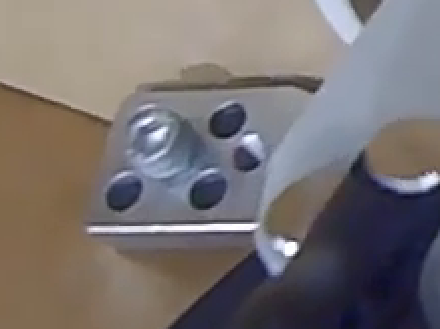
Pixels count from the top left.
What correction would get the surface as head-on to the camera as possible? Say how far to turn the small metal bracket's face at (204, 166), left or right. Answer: turn it right by 30°
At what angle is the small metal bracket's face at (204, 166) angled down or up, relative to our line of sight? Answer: up by 21°
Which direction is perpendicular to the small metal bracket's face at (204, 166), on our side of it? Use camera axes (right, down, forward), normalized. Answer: [-0.47, -0.32, -0.82]
